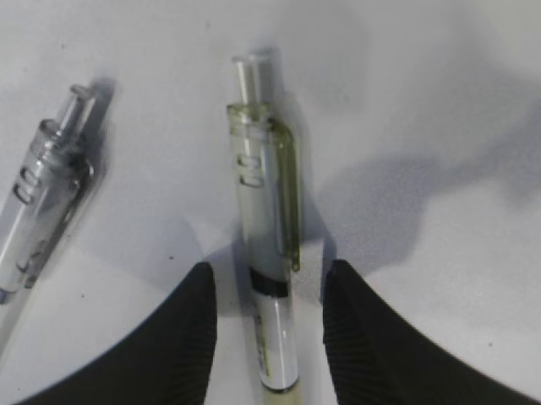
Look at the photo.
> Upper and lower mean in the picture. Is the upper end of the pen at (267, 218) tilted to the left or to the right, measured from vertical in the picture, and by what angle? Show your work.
Ends: upper (252, 54); lower (282, 395)
Result: to the left by 5°
